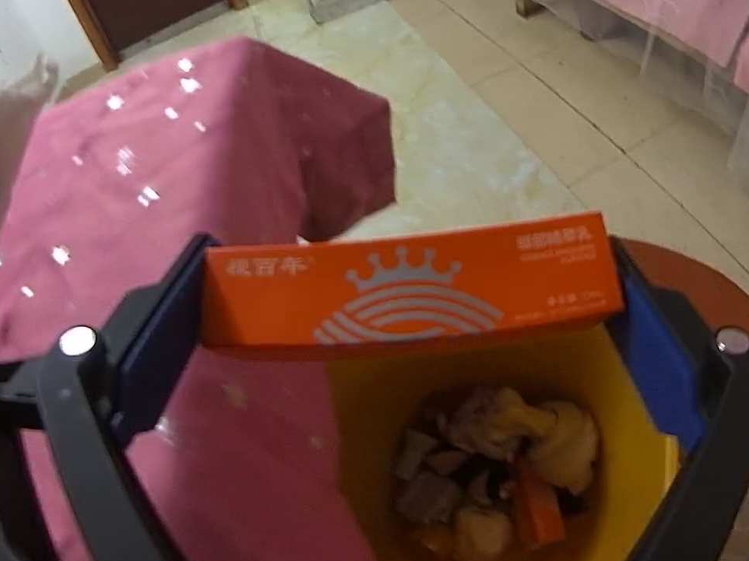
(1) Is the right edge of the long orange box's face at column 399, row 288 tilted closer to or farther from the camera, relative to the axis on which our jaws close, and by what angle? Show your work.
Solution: Normal (right, down, forward): [-0.15, -0.22, -0.96]
Line between the fingertips: [1.00, 0.01, -0.06]
Result: closer to the camera by 5°
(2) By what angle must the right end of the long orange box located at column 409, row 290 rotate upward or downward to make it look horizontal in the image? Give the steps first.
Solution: Ends: right column 617, row 258; left column 199, row 300
Result: turn it downward by 6°
